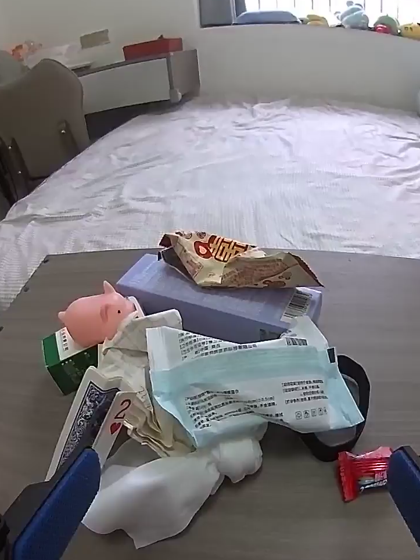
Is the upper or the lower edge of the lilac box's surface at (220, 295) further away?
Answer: the upper edge
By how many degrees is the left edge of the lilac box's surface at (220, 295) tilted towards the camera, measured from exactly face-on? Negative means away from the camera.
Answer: -8
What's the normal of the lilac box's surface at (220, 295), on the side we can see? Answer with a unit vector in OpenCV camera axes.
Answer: x=-0.12, y=-0.78, z=-0.62
